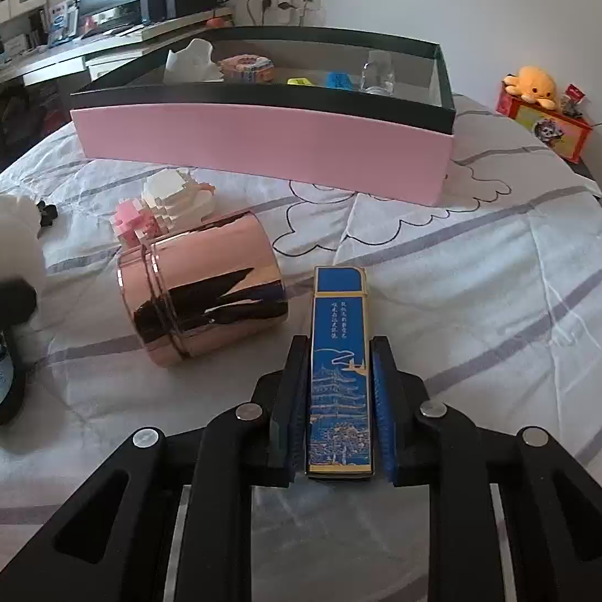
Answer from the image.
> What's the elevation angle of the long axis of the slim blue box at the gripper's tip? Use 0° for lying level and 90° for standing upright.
3 deg
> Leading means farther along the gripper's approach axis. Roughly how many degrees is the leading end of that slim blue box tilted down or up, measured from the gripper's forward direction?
30 deg up
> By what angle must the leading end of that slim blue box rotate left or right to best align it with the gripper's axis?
Turn it 1 deg left
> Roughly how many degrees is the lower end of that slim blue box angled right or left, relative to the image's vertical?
0 deg
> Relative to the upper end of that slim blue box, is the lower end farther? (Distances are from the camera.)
No
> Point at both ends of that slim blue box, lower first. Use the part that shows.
(339,479) and (340,267)
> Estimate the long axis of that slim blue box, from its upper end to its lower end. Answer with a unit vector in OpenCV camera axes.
x=-0.08, y=0.78, z=-0.62
